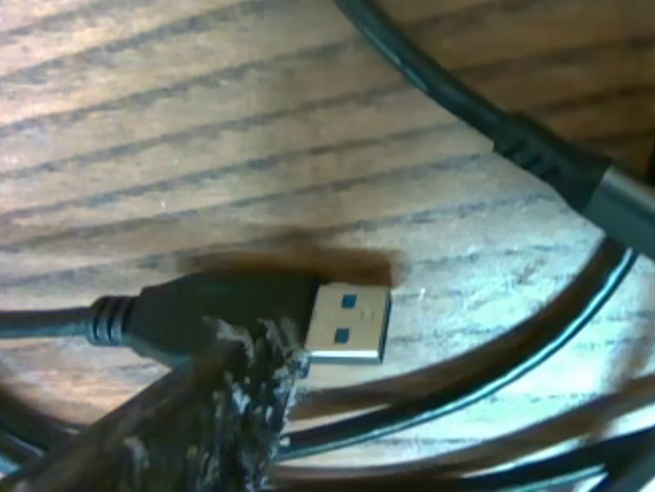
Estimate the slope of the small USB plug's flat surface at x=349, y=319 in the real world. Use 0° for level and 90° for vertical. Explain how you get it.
Normal (right, down, forward): (-0.26, -0.47, -0.85)
Up: (-0.35, 0.44, -0.83)
Result: 54°

